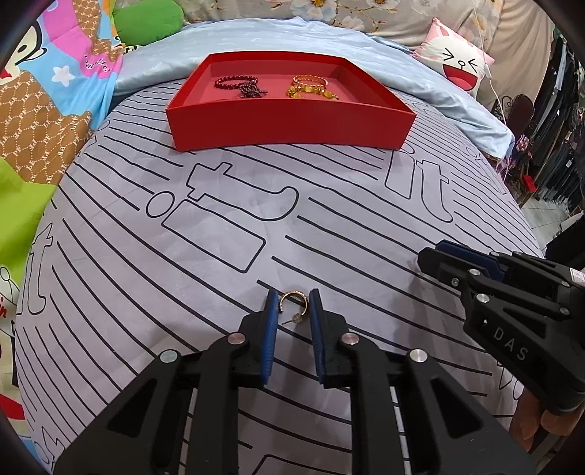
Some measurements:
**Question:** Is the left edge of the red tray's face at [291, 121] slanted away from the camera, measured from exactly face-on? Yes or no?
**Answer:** no

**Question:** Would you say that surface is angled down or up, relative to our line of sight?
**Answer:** down

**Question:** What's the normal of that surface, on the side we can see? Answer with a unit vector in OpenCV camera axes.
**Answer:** (0.14, 0.87, -0.47)

